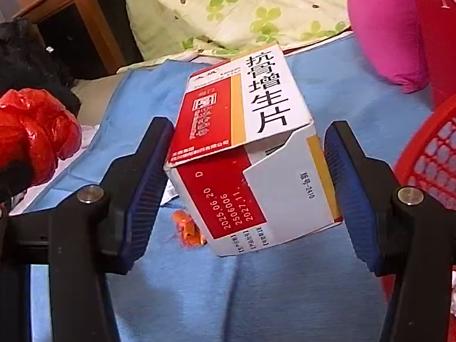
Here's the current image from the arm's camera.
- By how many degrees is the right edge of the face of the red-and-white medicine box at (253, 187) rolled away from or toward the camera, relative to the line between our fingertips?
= 2 degrees toward the camera
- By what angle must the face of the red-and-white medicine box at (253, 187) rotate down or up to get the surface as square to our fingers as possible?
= Turn it 8 degrees down
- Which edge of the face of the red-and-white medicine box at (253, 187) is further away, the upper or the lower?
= The lower edge
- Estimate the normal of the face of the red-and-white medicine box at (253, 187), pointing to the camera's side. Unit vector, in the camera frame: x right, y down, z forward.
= [-0.08, 0.50, -0.86]
